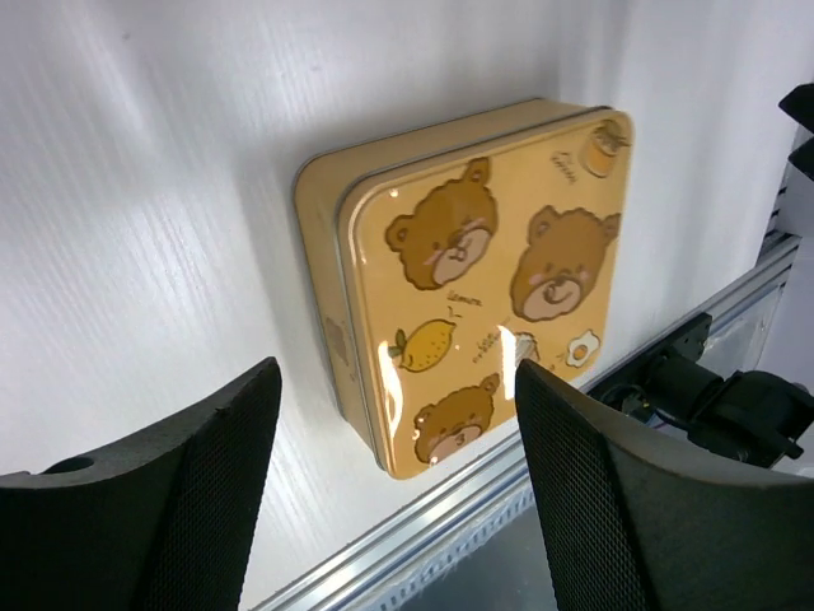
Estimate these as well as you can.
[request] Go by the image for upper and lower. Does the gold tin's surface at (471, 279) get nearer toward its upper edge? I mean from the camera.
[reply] Yes
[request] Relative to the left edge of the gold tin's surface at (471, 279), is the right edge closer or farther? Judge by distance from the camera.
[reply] Farther
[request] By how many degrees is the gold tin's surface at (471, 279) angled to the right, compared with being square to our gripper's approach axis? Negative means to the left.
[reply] 34
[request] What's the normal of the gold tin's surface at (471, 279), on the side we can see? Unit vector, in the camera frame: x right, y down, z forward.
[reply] x=0.54, y=0.40, z=-0.74
